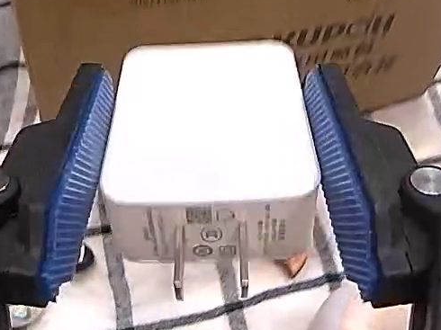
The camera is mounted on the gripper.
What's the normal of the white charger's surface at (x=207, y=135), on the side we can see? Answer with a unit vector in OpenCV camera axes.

x=-0.08, y=-0.42, z=-0.90

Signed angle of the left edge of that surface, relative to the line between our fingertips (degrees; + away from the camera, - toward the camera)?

7

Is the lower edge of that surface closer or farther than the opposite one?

Closer

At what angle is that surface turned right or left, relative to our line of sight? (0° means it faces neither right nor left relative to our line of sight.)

Left by 7°

